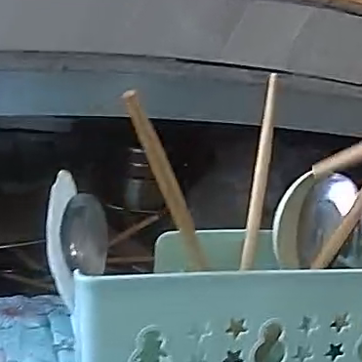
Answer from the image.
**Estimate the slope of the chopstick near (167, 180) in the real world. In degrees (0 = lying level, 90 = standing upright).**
61 degrees

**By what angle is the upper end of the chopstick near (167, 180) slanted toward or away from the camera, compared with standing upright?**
16 degrees toward

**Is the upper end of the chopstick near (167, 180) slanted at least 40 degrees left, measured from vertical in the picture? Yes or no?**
No

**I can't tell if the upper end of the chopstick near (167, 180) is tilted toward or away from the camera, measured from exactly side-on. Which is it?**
Toward

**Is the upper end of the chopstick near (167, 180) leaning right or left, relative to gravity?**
Left

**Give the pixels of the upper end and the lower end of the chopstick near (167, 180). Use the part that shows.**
(127, 91) and (204, 271)

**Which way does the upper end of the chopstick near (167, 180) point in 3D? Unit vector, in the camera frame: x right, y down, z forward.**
x=-0.33, y=-0.83, z=-0.46

